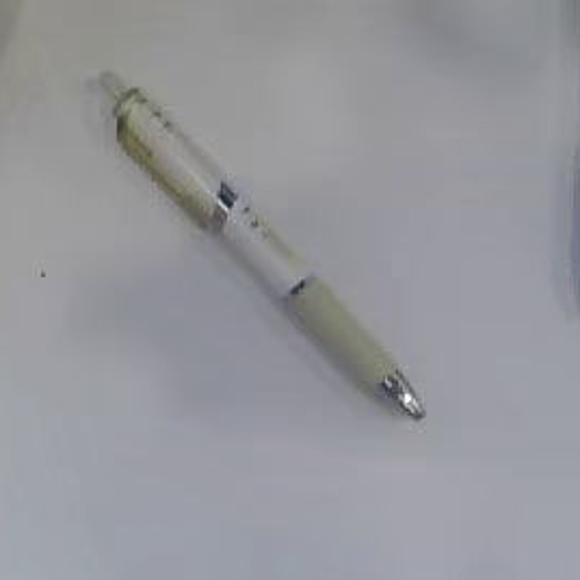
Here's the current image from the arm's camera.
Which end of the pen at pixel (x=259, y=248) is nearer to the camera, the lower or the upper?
Lower.
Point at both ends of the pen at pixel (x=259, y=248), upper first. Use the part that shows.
(x=96, y=82) and (x=425, y=415)
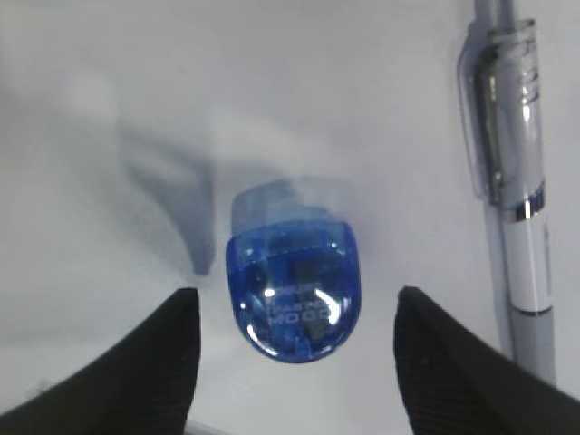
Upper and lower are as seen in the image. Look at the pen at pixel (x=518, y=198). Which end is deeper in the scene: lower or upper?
Lower.
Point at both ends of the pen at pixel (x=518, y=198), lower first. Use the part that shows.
(x=540, y=382) and (x=497, y=19)
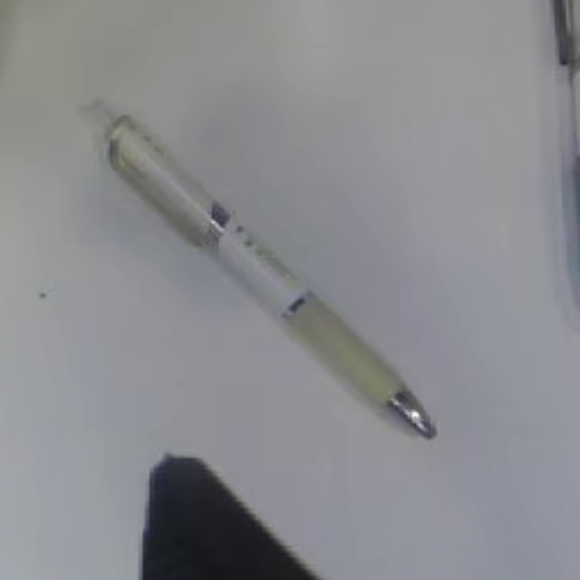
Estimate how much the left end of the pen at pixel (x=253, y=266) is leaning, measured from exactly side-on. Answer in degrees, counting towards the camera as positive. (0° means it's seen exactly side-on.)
-7
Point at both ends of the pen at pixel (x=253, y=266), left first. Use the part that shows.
(x=88, y=112) and (x=434, y=435)
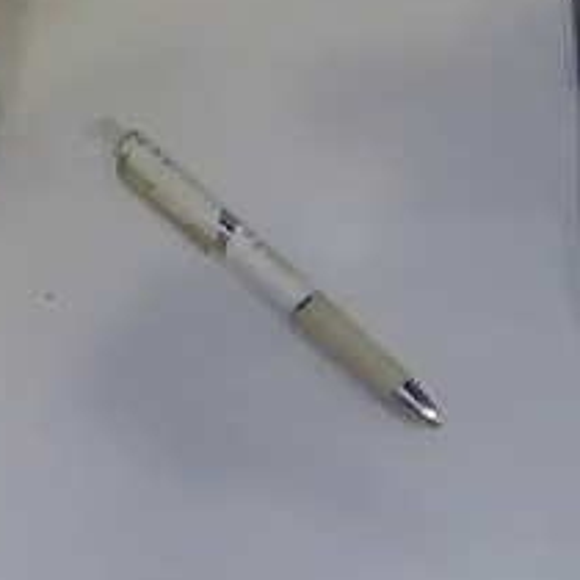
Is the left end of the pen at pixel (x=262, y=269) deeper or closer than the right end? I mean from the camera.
Deeper.
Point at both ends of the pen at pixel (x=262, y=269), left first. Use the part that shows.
(x=98, y=125) and (x=439, y=424)
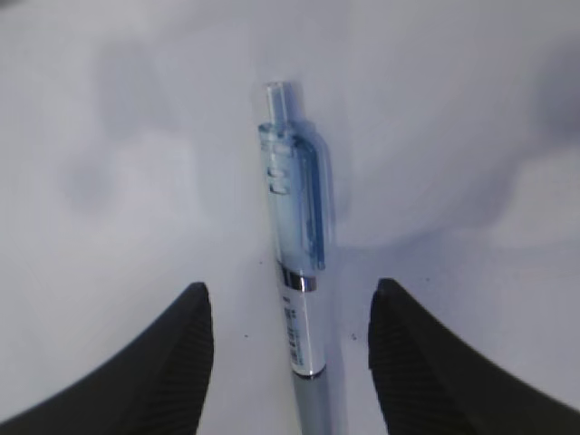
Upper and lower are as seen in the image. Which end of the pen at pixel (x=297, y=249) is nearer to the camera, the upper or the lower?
Upper.
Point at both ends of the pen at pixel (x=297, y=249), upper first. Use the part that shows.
(x=279, y=82) and (x=316, y=434)
